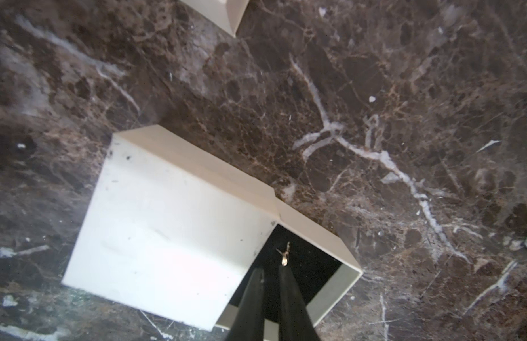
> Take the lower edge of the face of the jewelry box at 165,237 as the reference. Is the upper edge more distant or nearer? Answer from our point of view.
nearer
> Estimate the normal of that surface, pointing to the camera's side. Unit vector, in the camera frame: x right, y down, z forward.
[0.06, 0.30, -0.95]
